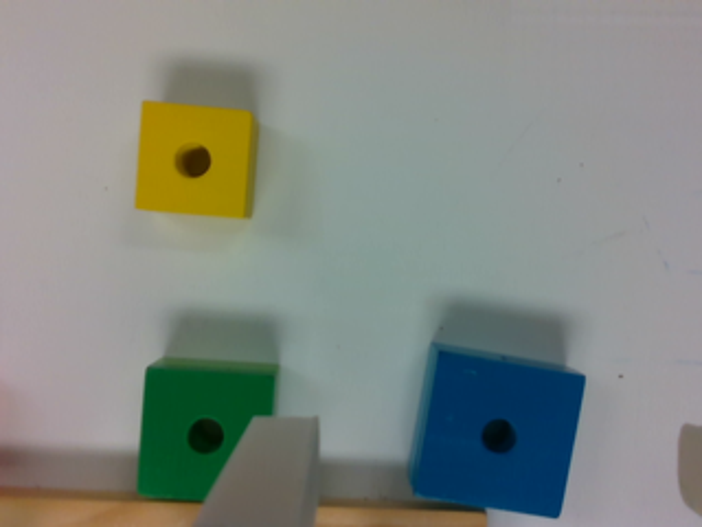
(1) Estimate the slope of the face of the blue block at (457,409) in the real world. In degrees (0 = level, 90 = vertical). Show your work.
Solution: Normal (right, down, forward): [0.02, 0.05, -1.00]
Up: [0.02, 0.04, -1.00]
Result: 1 degree
